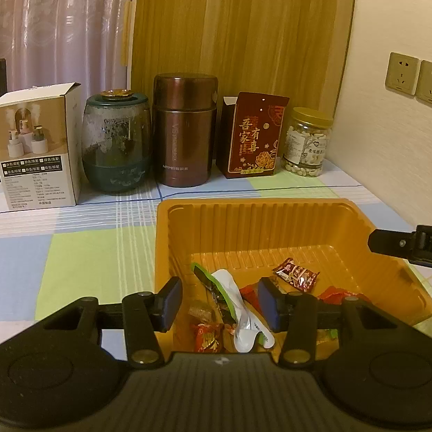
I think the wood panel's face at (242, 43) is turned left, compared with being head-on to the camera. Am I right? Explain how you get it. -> Normal (right, down, forward): x=0.33, y=0.56, z=-0.76
Result: no
